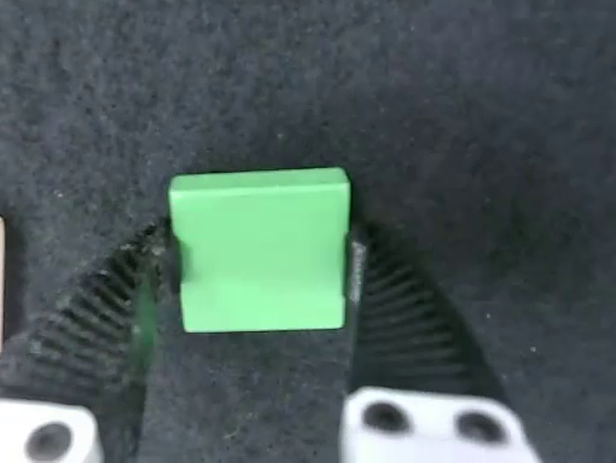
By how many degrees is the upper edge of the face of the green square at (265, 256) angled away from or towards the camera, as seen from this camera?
33° towards the camera

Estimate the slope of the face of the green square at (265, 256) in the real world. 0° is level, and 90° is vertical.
0°

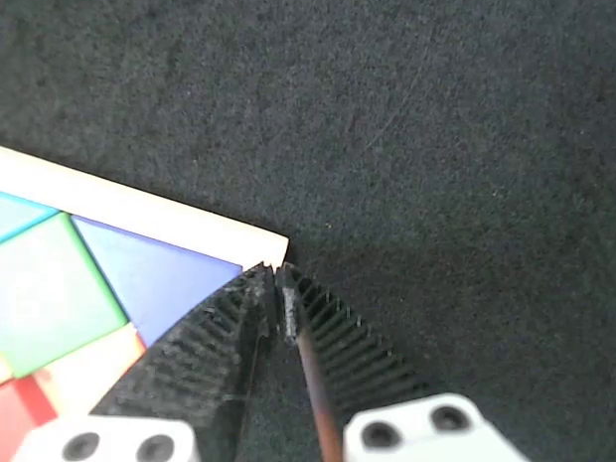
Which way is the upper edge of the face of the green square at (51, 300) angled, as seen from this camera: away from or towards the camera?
Towards the camera

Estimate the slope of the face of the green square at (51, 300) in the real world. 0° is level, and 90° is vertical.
4°

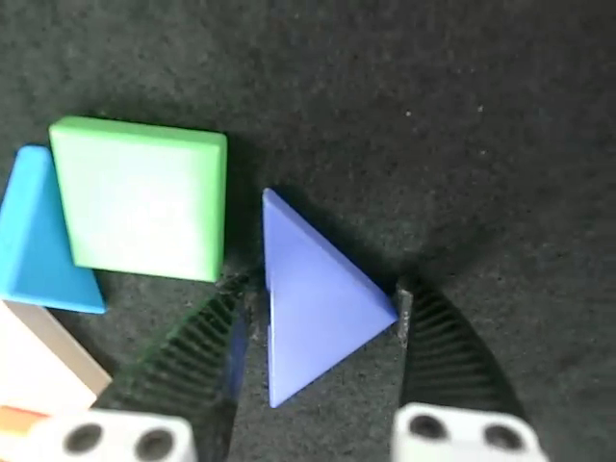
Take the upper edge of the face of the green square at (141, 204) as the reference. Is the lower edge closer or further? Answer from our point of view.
Further

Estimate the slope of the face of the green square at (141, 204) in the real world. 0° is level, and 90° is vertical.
2°

